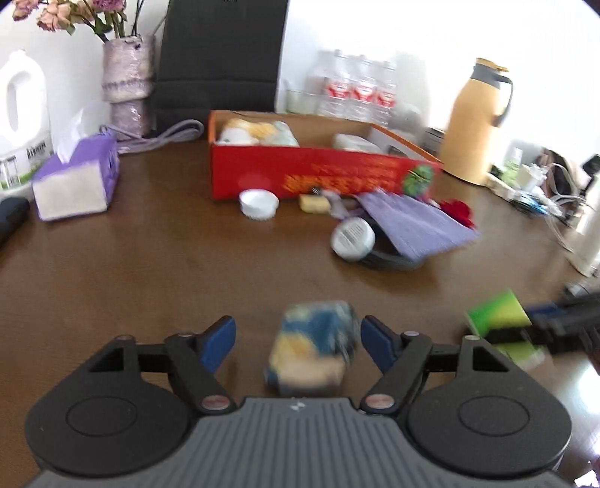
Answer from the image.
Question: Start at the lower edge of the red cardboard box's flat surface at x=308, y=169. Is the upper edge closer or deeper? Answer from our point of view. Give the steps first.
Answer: Normal (right, down, forward): x=0.26, y=0.61, z=-0.75
Result: Closer.

